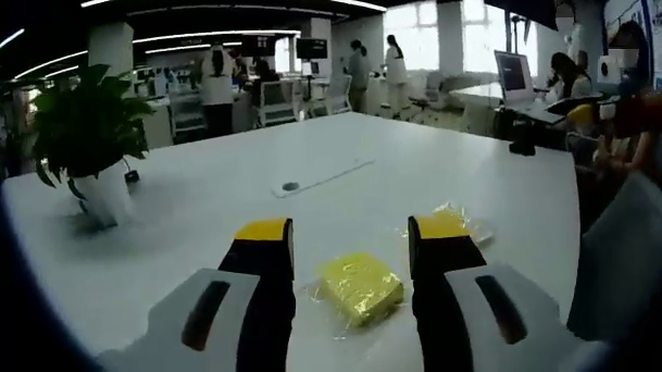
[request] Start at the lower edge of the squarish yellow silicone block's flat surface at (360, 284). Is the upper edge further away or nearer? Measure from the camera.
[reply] further away
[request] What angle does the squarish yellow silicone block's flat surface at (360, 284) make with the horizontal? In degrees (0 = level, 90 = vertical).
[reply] 1°
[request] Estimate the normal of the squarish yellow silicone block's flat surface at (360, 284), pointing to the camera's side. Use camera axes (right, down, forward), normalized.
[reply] x=-0.06, y=-0.87, z=-0.50
